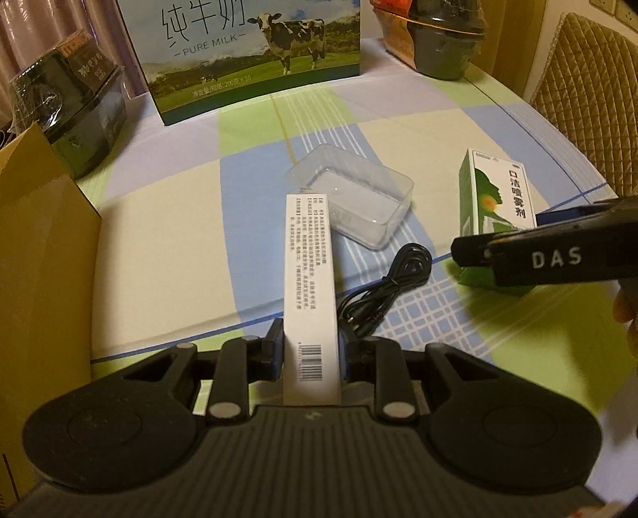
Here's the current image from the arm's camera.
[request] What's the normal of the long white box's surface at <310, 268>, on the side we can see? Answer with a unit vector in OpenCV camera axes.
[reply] [0.04, -0.53, -0.85]
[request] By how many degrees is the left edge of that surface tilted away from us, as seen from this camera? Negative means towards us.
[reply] -1
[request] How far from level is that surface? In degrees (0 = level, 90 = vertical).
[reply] 6 degrees
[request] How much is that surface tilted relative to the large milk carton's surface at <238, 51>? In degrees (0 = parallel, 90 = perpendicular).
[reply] 89 degrees
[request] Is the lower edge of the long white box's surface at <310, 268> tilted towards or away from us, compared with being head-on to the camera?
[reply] towards
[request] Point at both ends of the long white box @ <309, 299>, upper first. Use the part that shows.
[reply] <305, 193> and <314, 405>
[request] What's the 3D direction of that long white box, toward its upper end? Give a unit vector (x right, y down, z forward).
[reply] [-0.05, -0.87, 0.50]
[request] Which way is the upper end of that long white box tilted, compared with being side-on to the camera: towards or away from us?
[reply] away
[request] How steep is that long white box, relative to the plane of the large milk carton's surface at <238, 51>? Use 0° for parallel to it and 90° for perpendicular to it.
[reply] 74 degrees
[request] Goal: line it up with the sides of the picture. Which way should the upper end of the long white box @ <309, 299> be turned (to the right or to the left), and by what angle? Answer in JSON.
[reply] {"turn": "right", "degrees": 2}
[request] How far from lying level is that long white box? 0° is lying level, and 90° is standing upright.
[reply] 1 degree
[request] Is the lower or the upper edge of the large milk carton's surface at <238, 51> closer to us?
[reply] upper
